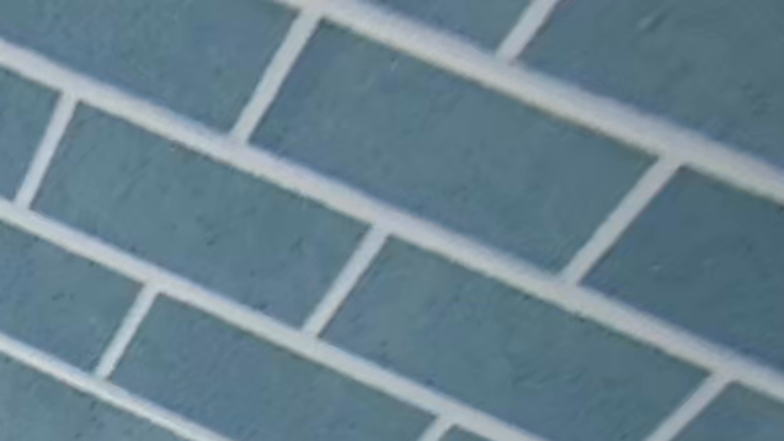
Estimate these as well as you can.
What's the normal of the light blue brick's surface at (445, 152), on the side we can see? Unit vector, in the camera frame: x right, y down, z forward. (0.07, 0.25, -0.97)
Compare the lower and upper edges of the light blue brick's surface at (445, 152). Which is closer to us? the upper edge
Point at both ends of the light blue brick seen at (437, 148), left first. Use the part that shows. (284, 79) and (601, 222)
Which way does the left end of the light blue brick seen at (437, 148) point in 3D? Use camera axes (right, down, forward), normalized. (-0.84, -0.51, -0.19)
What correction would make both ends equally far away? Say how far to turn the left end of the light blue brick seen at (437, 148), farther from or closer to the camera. turn it 11 degrees farther from the camera
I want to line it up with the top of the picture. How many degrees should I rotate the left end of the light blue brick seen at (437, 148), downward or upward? turn it 24 degrees downward
